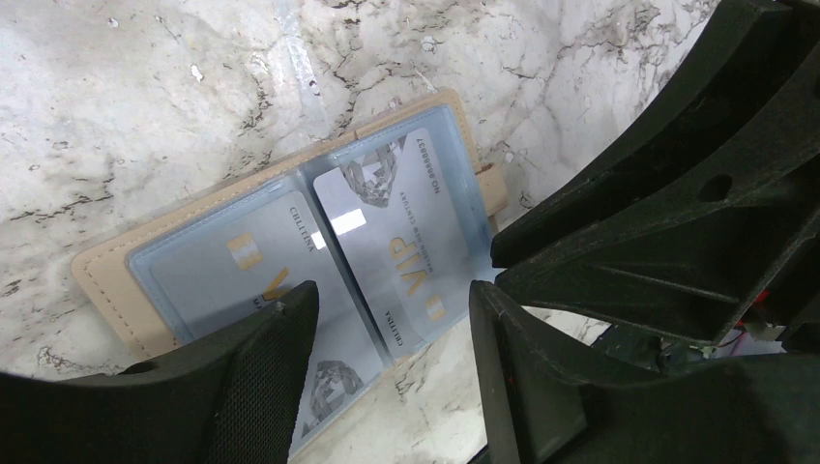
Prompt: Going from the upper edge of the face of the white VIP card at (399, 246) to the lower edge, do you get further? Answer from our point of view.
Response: yes

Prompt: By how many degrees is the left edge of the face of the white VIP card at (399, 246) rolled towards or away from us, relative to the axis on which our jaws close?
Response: 32 degrees towards

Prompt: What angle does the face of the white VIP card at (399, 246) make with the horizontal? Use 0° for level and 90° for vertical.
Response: 4 degrees

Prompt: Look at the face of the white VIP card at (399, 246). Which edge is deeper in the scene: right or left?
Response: right

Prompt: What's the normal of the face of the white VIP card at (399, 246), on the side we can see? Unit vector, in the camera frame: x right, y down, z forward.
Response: (0.53, 0.10, -0.84)

